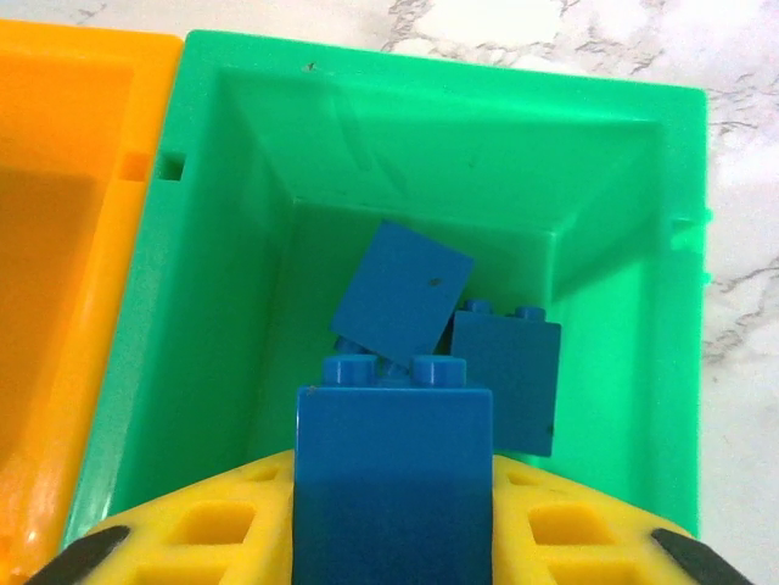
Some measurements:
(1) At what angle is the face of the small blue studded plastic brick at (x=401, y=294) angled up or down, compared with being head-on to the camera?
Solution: 11 degrees up
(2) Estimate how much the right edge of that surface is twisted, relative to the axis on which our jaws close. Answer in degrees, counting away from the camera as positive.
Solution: -1
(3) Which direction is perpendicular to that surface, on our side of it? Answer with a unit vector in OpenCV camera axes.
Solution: [-0.03, -0.20, -0.98]
